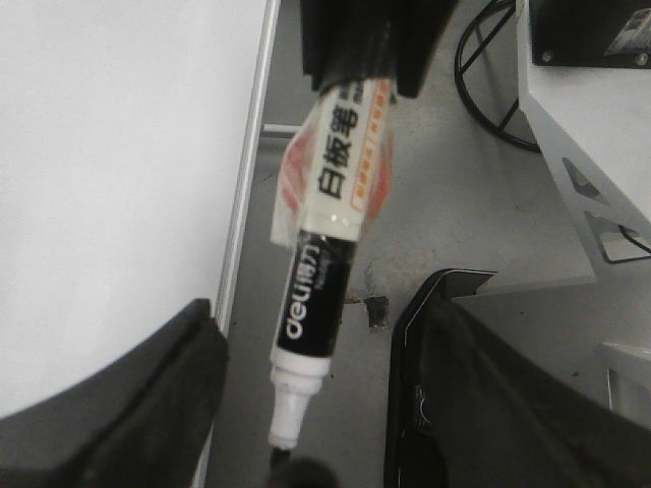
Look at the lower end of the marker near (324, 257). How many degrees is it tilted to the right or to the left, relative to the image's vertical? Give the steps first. Ends: lower (280, 451); upper (366, 74)
Result: left by 13 degrees
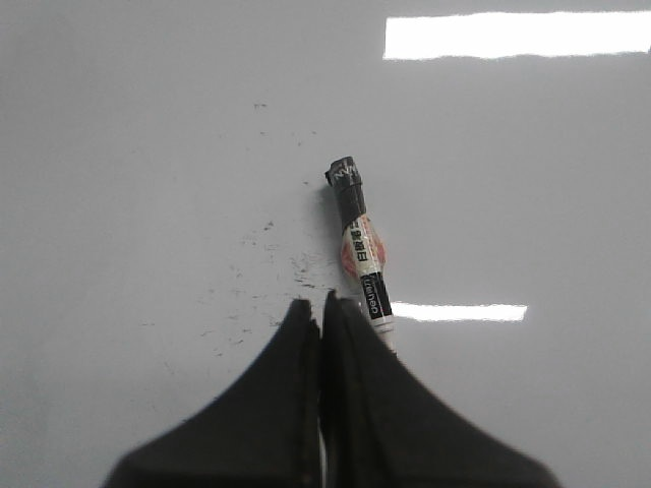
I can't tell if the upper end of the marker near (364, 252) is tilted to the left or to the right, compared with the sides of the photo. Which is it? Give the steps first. Ends: upper (340, 158); lower (388, 350)
Result: left
